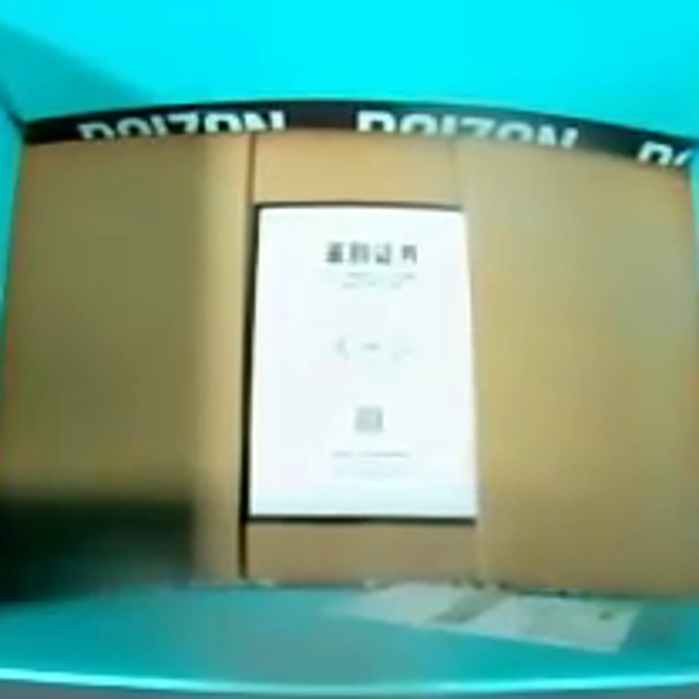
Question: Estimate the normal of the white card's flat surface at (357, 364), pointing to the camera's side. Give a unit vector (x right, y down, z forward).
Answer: x=-0.01, y=-0.25, z=-0.97

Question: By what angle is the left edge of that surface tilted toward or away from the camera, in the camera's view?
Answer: 0°

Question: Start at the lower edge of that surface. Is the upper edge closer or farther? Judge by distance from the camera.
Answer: Farther

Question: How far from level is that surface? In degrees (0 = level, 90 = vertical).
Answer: 1°

